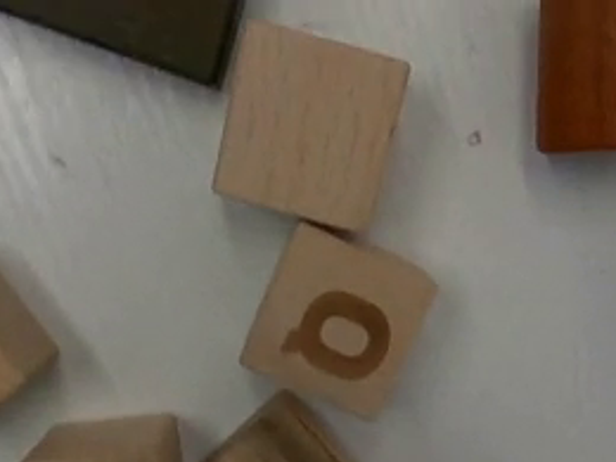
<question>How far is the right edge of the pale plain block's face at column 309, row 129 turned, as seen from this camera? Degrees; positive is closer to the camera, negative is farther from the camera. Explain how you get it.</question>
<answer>Normal (right, down, forward): [0.01, 0.10, -1.00]
Result: 0</answer>
